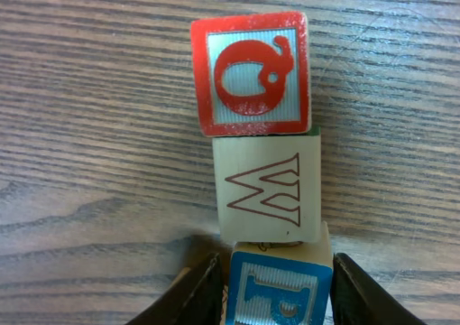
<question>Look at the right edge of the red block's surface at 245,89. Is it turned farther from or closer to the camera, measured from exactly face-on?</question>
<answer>Closer.</answer>
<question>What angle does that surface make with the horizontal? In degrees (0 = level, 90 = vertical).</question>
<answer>0 deg.</answer>
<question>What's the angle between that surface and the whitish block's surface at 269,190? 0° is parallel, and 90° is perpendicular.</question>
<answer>0 deg.</answer>
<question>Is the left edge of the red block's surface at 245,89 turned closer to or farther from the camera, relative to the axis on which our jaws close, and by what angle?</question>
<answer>5 deg farther.</answer>
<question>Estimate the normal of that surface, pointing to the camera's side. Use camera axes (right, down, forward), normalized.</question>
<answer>[-0.25, 0.21, -0.94]</answer>
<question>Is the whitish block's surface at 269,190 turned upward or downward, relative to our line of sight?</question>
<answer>Down.</answer>
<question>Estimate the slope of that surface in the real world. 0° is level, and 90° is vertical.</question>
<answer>0 deg.</answer>
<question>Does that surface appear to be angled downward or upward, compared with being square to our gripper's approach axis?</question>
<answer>Up.</answer>
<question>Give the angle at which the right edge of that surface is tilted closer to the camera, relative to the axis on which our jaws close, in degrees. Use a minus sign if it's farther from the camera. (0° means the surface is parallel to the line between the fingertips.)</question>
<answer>5</answer>
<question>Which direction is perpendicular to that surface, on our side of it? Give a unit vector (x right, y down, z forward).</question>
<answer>[-0.25, 0.22, -0.94]</answer>
